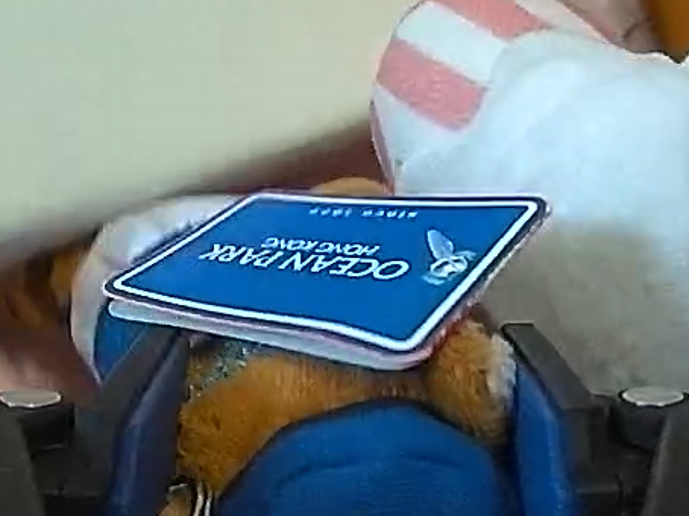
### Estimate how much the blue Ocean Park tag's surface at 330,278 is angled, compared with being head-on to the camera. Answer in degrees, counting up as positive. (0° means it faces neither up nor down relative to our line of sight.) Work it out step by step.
Normal (right, down, forward): (-0.15, -0.85, -0.50)
Result: 58

